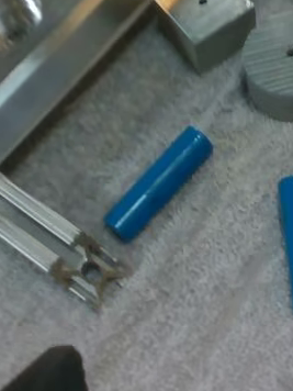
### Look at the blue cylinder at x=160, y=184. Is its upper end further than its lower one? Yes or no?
yes

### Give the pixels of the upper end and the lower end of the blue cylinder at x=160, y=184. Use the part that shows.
x=205, y=135 and x=114, y=233

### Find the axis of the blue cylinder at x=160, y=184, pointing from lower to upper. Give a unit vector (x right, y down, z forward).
x=0.67, y=-0.73, z=0.15

